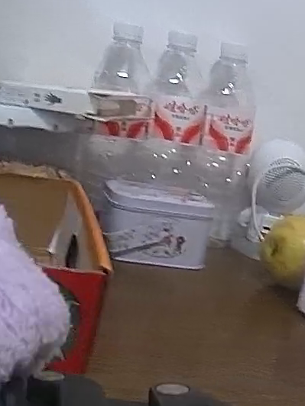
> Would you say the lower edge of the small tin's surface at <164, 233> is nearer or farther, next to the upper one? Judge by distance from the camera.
farther
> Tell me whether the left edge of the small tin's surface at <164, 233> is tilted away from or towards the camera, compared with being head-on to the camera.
towards the camera
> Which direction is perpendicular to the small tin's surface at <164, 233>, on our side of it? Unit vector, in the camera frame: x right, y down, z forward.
(0.29, 0.20, -0.94)
